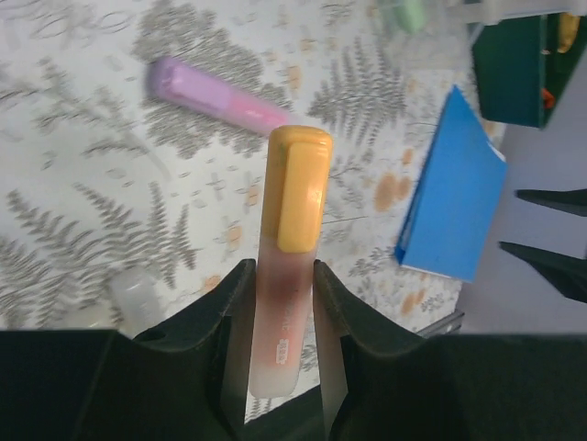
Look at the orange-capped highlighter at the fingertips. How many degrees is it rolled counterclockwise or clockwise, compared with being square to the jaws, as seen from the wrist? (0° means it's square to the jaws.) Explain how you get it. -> Ends: upper (299,125); lower (273,399)
Axis, lower to upper (right, down, forward): (0.09, -0.93, -0.36)
Fingers: (-0.01, -0.76, 0.65)
Result: clockwise by 5 degrees
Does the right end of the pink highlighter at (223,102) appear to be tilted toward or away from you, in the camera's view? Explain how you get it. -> Ends: right (289,129); left (150,72)
Axis, left to right (right, down, forward): (0.64, 0.07, 0.77)
Result: away from me
